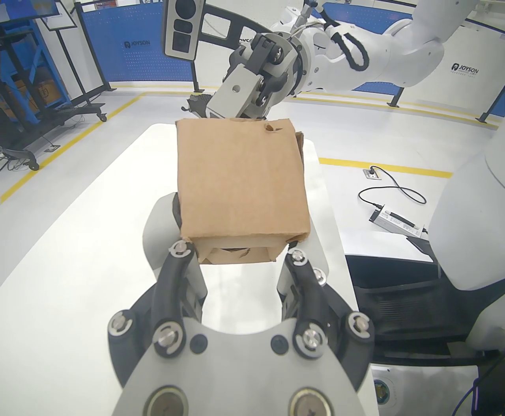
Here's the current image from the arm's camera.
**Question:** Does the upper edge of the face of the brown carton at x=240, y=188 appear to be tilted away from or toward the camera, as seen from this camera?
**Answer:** Away from the camera.

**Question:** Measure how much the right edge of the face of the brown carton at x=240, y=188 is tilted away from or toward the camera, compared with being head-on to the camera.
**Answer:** 4 degrees away from the camera.

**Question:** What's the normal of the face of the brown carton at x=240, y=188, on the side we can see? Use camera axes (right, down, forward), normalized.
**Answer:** (0.13, -0.28, -0.95)

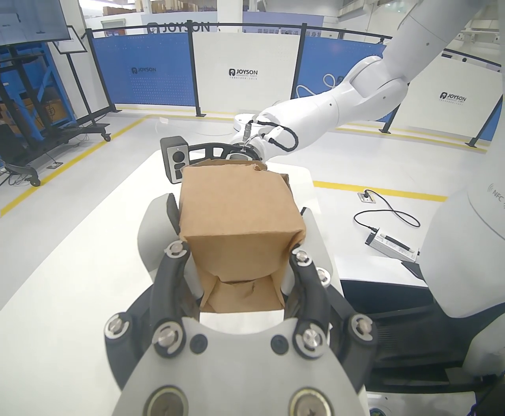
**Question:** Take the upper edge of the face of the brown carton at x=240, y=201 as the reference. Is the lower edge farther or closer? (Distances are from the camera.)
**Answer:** Closer.

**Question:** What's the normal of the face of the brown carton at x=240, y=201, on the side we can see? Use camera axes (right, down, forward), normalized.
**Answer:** (0.05, -0.65, -0.76)

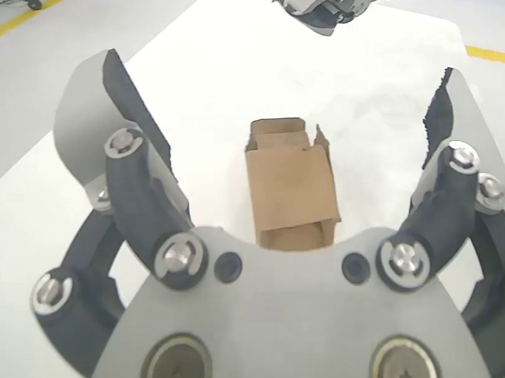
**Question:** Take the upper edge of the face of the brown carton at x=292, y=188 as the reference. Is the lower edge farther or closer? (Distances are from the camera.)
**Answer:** Closer.

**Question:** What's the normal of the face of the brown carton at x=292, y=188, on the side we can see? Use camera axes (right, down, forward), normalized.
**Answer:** (-0.08, -0.41, -0.91)

